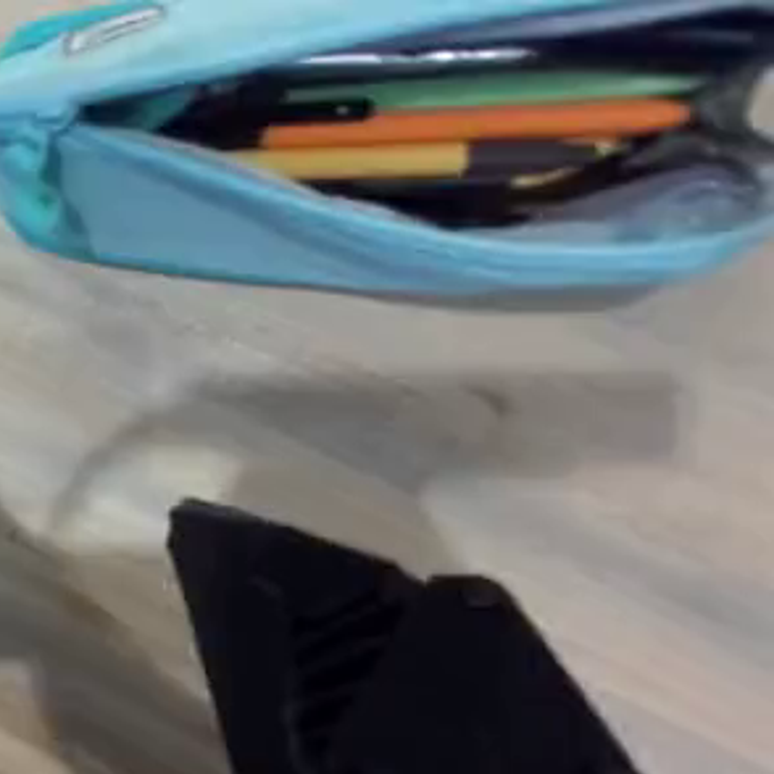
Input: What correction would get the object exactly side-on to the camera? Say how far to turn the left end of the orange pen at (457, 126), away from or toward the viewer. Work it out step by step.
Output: Ends: left (261, 137); right (691, 112)
Axis, right to left (right, down, forward): [-0.99, -0.02, -0.17]
Result: turn it 13 degrees away from the viewer
